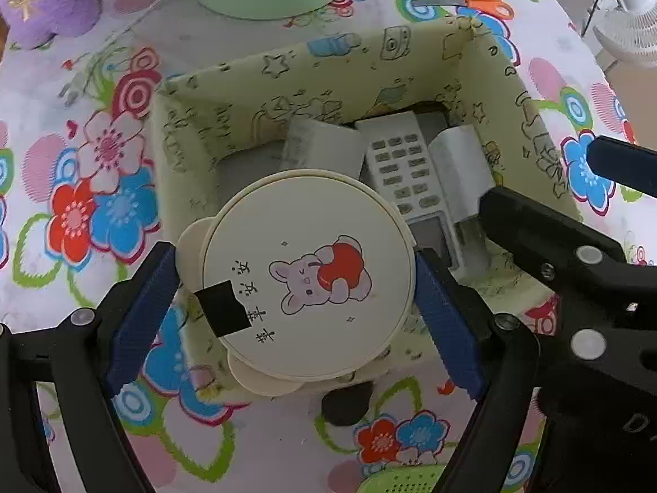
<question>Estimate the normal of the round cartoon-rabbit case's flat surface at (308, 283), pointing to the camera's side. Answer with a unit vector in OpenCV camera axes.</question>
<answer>x=0.09, y=0.00, z=-1.00</answer>
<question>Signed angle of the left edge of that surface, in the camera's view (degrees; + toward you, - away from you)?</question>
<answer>2</answer>
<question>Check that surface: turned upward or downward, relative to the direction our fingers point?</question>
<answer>up</answer>
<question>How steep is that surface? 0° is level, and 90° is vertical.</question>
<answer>6 deg</answer>
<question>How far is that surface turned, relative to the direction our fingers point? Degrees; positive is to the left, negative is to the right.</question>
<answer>2</answer>
